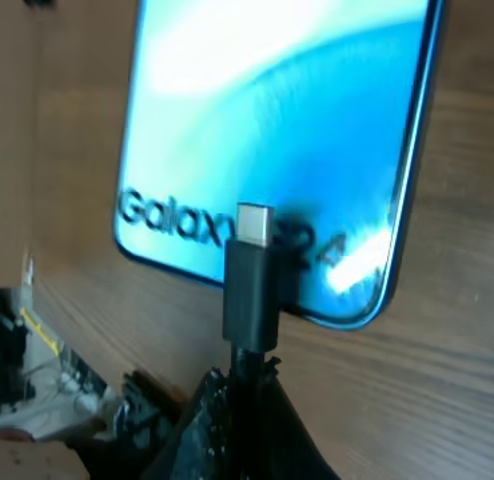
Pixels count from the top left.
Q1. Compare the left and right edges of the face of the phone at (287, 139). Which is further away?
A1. The left edge

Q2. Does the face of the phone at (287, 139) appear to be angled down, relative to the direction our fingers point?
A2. No

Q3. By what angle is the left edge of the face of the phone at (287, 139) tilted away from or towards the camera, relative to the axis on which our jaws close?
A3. Away from the camera by 29 degrees

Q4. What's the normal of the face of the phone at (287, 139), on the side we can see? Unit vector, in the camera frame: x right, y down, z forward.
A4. [-0.51, -0.01, -0.86]

